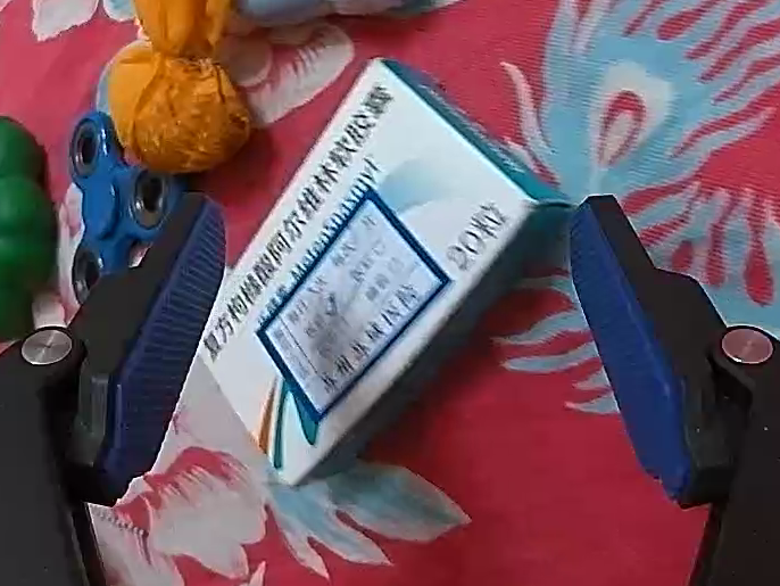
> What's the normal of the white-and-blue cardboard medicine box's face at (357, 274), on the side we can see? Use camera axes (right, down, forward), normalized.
[-0.60, 0.02, -0.80]
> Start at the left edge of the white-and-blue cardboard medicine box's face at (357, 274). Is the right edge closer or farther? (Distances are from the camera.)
Closer
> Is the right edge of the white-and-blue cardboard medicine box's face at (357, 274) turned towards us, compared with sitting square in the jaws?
Yep
